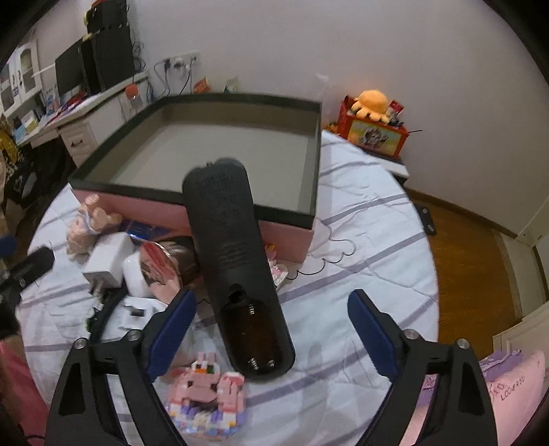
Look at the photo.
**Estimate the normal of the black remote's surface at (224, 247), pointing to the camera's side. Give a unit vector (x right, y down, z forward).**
(0.02, -0.15, -0.99)

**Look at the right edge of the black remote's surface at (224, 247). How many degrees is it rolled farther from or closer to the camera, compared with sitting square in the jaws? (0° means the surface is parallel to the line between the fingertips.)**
0°

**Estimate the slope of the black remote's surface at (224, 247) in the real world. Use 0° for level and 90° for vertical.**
29°

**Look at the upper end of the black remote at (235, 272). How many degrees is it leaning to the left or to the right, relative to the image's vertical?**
15° left

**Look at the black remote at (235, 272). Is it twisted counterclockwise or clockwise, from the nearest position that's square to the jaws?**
CCW

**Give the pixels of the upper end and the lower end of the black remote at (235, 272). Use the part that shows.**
(209, 161) and (270, 380)

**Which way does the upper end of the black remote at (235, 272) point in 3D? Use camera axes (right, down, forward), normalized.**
(-0.27, -0.95, 0.14)

